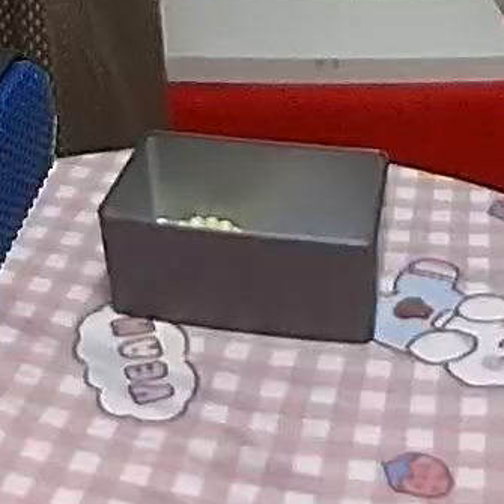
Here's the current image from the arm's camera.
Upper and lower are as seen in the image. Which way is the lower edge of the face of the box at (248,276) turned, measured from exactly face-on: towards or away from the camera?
away from the camera

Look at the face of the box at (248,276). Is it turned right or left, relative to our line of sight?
left

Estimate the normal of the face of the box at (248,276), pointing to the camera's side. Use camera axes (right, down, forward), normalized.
(-0.20, 0.58, -0.79)

